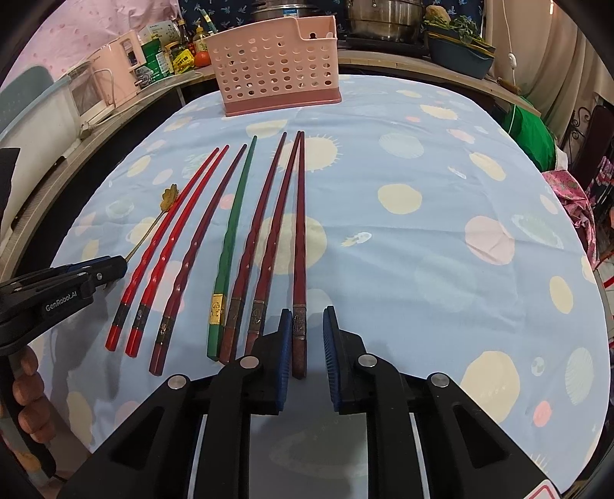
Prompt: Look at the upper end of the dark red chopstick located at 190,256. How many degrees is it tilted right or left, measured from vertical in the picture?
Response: 22 degrees right

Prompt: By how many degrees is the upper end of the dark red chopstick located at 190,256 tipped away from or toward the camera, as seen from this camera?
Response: 34 degrees away

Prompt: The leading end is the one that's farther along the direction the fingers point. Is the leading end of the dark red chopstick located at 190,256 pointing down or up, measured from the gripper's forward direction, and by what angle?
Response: 43 degrees up

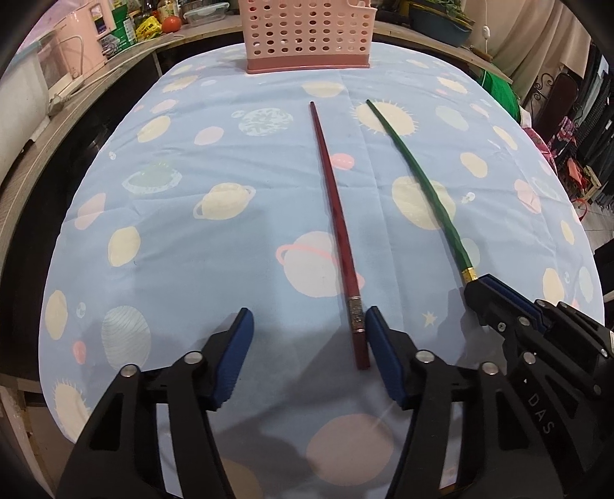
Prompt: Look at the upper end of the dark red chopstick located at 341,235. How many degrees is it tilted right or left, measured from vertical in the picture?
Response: 11 degrees left

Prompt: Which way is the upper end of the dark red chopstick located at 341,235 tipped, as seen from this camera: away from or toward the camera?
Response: Away

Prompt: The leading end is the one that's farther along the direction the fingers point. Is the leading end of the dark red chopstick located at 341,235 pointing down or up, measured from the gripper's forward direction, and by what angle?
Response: 49 degrees up

